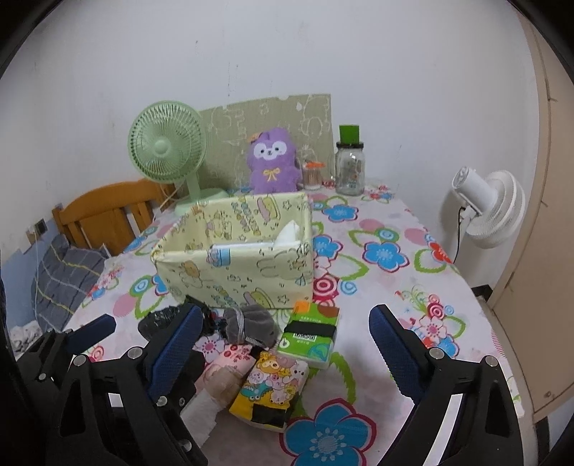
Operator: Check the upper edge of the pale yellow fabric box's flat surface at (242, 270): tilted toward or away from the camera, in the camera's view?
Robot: Toward
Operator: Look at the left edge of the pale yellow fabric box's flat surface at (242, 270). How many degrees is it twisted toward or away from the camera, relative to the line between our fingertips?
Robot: Away by 2°
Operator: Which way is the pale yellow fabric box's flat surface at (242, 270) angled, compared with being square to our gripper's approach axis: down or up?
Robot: Down
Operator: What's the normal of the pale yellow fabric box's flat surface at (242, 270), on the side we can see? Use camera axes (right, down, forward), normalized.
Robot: [-0.03, 0.53, -0.85]
